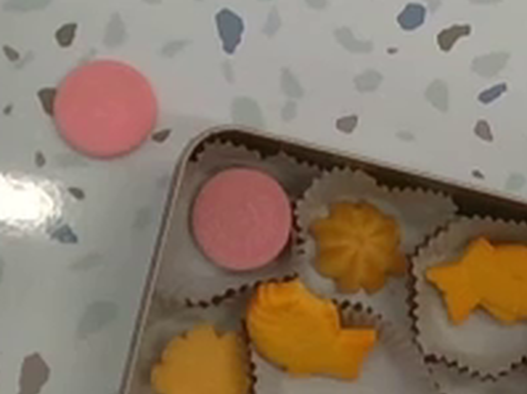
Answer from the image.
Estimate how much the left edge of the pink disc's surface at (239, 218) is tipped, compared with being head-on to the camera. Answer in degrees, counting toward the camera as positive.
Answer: -9
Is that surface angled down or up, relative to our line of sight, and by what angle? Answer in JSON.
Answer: {"direction": "up", "degrees": 3}
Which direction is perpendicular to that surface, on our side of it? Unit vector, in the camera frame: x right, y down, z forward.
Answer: [-0.14, -0.07, -0.99]
